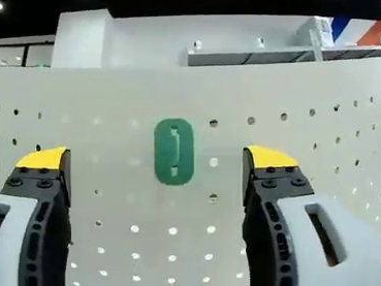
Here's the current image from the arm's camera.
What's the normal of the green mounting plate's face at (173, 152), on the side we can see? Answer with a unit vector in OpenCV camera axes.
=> x=0.05, y=0.07, z=-1.00
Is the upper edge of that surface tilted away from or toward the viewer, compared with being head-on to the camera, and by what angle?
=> 6 deg toward the viewer
